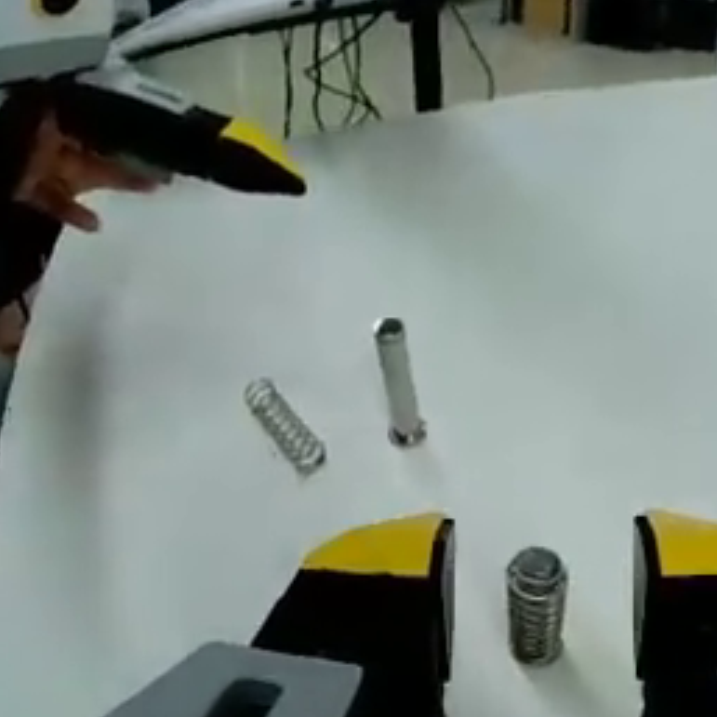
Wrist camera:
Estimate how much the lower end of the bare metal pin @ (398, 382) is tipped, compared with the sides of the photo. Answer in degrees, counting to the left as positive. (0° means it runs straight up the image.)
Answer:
-11
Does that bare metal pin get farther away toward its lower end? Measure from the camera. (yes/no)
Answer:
Yes.
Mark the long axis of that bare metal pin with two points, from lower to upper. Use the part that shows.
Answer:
(410, 445) and (387, 318)
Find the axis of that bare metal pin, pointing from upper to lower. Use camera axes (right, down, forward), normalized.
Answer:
(0.17, 0.74, 0.65)
